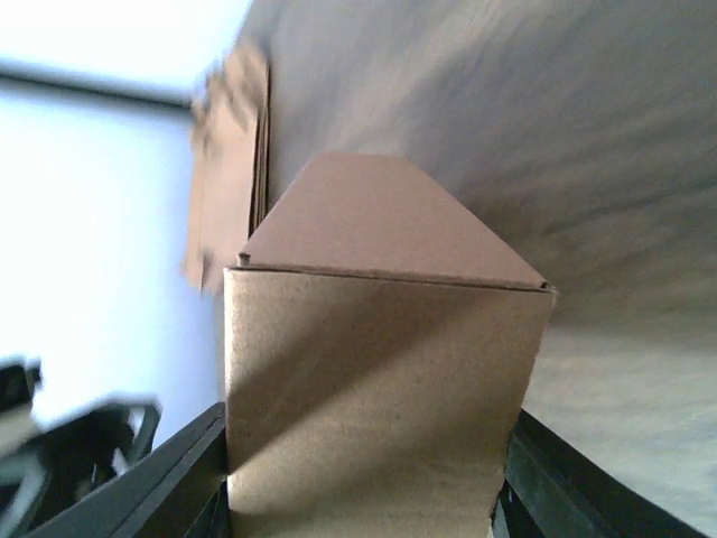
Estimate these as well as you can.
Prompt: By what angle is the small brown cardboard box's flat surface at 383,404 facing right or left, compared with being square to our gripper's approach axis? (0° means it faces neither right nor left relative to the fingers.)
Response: right by 1°

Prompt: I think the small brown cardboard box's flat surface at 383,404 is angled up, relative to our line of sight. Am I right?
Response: no

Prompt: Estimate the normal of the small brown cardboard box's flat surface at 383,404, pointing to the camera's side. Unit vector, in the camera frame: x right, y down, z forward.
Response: x=0.01, y=0.35, z=-0.94

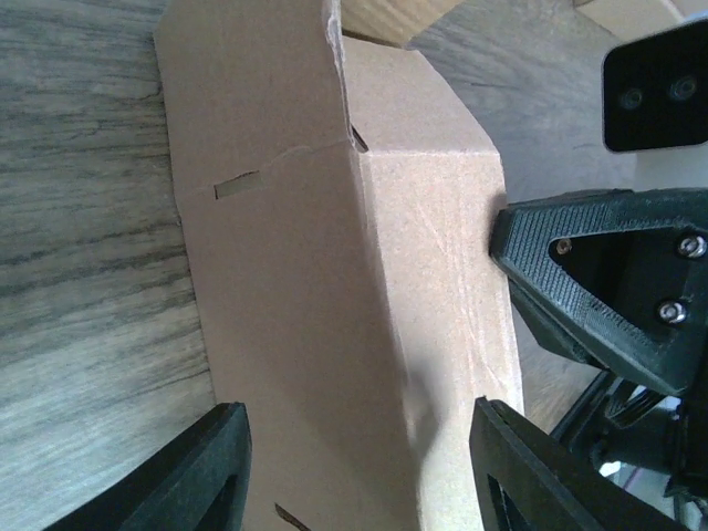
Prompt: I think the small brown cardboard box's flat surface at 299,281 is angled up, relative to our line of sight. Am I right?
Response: no

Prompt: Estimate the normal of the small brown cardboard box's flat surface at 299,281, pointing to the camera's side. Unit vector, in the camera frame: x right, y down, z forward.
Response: x=-0.72, y=0.18, z=-0.68

